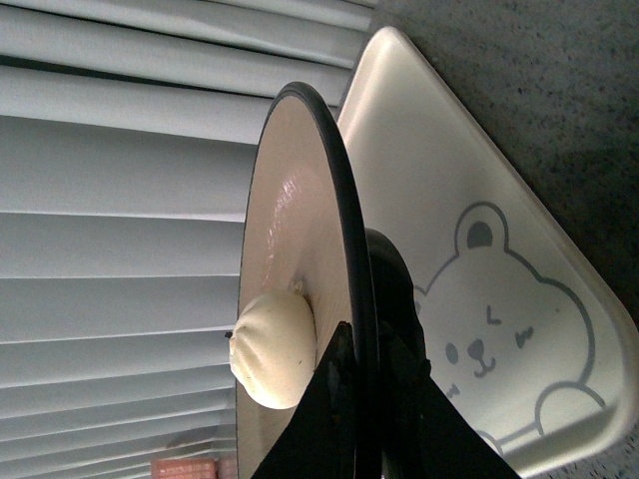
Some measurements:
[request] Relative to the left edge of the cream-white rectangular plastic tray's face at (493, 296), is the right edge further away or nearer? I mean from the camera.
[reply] Nearer.
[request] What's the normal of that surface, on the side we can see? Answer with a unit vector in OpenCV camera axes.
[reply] x=-0.94, y=-0.03, z=-0.34
